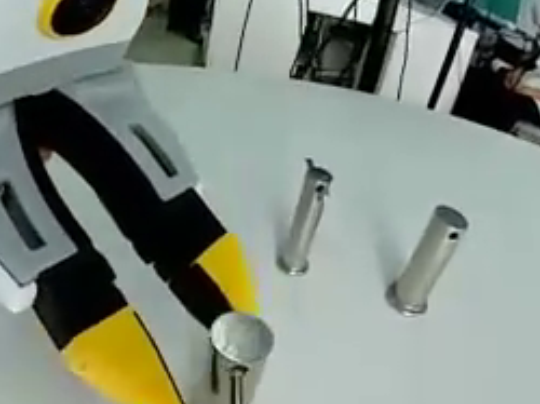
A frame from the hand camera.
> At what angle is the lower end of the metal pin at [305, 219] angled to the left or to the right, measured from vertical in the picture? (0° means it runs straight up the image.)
17 deg left
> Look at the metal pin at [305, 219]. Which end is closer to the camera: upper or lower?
Upper
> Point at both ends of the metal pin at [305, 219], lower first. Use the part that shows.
[288, 274] and [322, 165]
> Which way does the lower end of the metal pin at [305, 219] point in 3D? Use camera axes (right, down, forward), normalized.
[-0.19, 0.81, 0.56]
